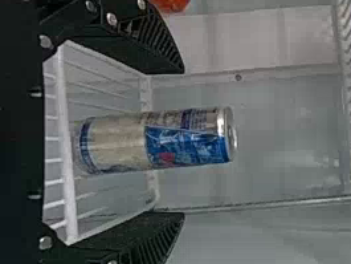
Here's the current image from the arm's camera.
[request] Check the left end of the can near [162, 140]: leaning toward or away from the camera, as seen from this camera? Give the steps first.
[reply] Ends: left [73, 152]; right [236, 131]
Axis, right to left (right, down, forward): (-0.92, 0.14, 0.36)
Result: Away from the camera
